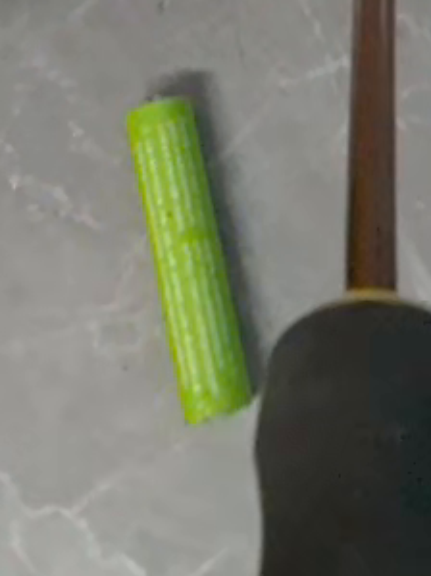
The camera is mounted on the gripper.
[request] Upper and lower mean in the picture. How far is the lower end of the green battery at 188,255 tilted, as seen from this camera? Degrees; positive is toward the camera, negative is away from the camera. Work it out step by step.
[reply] Ends: lower 220,417; upper 157,99
Axis, upper to lower (right, down, forward): (0.23, 0.97, -0.05)
Result: 4
